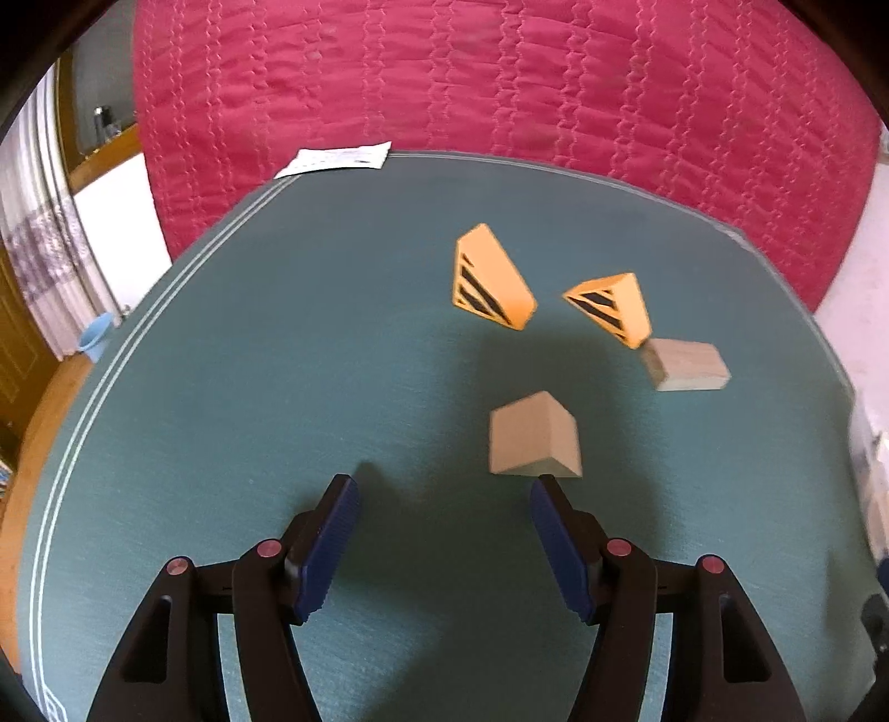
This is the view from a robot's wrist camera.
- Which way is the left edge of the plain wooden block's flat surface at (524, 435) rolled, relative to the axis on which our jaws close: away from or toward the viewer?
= away
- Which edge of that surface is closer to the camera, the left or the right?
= right
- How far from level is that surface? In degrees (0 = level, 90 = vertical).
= 42°
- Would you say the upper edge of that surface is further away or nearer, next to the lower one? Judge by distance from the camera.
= further away
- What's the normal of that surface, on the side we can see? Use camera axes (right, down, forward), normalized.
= (-0.63, -0.52, -0.57)
